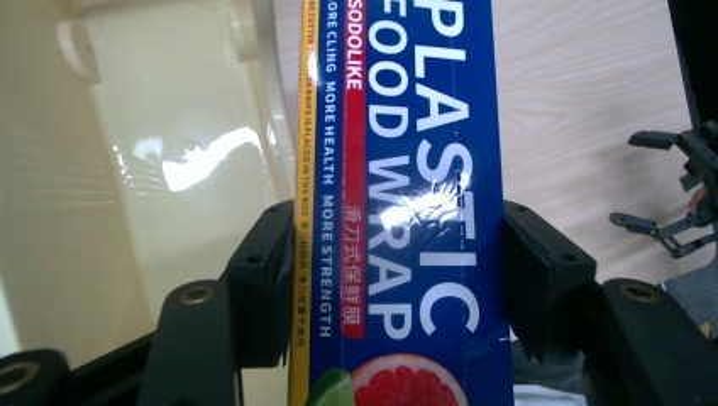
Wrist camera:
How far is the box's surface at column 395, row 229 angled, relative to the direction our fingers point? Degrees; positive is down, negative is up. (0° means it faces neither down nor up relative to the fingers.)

-29

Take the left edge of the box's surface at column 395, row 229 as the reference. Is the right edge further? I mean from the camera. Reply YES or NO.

YES

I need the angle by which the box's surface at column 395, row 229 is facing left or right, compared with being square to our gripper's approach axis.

Right by 6°

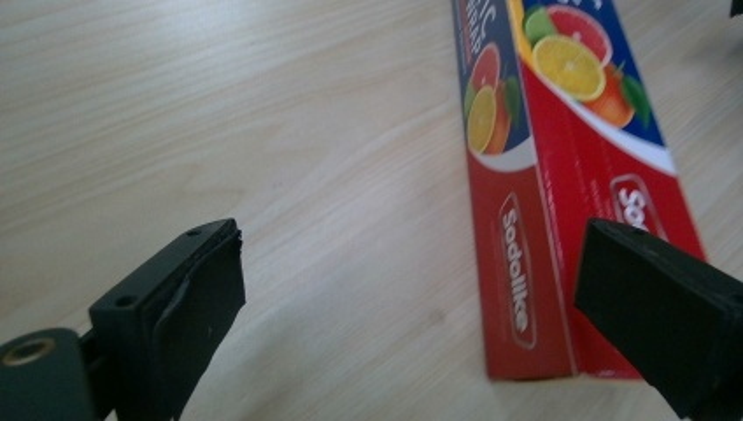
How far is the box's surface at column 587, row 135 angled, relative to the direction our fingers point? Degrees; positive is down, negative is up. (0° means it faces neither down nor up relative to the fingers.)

-42

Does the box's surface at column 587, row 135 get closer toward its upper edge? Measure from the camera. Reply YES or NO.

NO

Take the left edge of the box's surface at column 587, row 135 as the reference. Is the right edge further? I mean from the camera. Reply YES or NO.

YES

